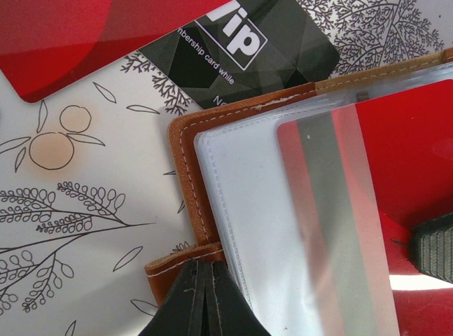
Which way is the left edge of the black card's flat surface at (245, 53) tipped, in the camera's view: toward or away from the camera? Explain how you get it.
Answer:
Normal (right, down, forward): (0.42, 0.06, -0.90)
Result: Toward.
